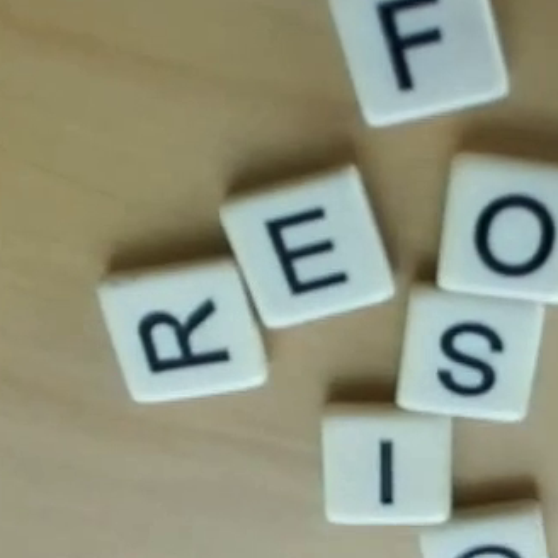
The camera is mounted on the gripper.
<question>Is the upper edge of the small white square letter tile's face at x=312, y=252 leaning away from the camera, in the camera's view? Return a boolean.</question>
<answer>false</answer>
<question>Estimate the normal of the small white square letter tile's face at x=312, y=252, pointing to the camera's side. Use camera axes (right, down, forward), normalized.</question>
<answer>(-0.11, 0.41, -0.91)</answer>
